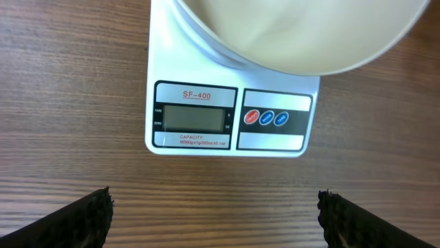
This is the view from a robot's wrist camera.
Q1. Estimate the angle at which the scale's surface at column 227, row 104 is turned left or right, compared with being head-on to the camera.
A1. 14 degrees right

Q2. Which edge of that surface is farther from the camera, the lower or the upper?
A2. lower

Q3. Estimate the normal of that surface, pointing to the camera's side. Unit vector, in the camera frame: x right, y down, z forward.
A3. [0.21, 0.23, -0.95]

